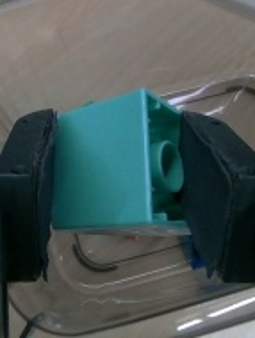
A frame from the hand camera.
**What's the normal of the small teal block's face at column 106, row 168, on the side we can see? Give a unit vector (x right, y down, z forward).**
(-0.51, -0.17, -0.84)

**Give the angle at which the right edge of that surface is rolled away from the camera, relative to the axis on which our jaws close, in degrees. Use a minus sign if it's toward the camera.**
-37

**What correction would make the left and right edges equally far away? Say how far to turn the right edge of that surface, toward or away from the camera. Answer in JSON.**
{"turn": "away", "degrees": 34}

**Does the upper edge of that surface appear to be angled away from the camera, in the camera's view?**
yep

